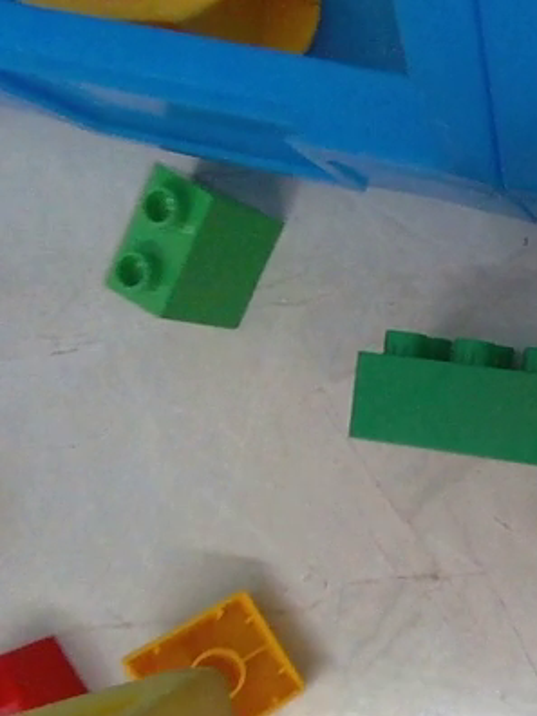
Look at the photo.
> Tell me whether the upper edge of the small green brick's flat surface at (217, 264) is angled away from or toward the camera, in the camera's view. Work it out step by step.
Normal (right, down, forward): x=0.71, y=0.47, z=-0.52
Result: toward the camera
